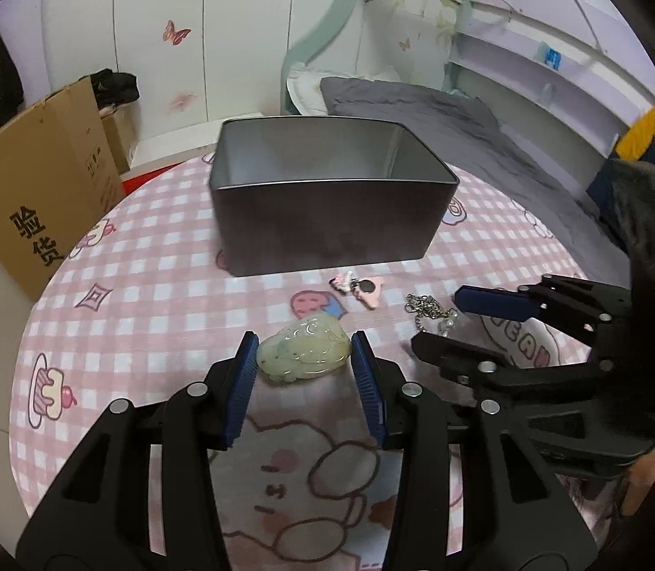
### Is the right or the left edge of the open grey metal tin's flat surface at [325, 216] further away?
Right

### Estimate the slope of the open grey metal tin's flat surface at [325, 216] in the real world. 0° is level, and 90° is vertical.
89°

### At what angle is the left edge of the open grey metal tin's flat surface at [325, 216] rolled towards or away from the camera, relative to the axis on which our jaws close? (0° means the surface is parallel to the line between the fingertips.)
Towards by 9°

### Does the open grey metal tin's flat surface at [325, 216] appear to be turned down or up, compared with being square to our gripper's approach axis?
Down

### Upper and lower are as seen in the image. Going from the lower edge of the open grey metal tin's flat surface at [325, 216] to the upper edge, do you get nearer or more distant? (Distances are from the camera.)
Nearer

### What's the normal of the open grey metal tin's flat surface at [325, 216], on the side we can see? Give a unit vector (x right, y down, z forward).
x=0.21, y=0.81, z=-0.54

